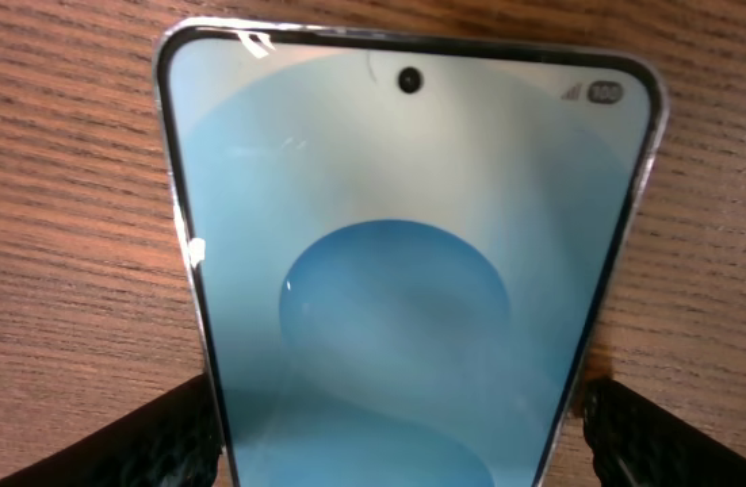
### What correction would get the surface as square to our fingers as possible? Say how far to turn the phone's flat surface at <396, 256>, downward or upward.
Turn it 1° upward.

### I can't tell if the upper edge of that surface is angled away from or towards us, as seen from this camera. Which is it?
Towards us.

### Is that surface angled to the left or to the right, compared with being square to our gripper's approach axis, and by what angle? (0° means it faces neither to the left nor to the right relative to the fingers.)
1° to the right.

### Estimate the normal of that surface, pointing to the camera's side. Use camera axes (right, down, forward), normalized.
[-0.06, 0.45, -0.89]

